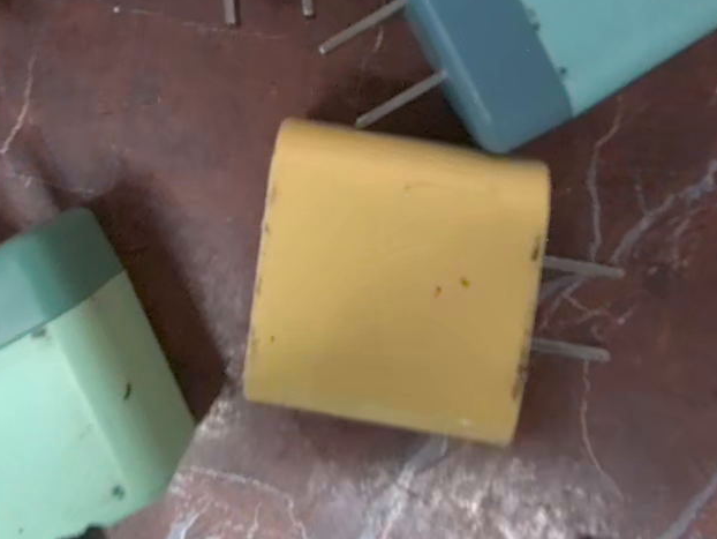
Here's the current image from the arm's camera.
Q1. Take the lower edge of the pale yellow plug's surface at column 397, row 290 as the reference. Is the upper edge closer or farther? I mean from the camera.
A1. closer

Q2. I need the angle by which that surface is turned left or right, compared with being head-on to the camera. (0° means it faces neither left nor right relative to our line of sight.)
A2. 0°

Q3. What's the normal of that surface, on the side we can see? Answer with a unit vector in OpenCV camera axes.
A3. x=-0.04, y=0.21, z=-0.98

